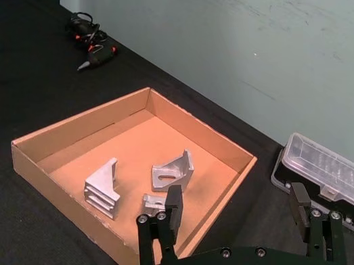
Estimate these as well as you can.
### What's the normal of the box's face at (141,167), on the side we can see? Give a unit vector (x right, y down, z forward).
(0.27, -0.73, -0.62)

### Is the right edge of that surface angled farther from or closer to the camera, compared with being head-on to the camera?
farther

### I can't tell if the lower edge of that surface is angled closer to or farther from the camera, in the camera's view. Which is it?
closer

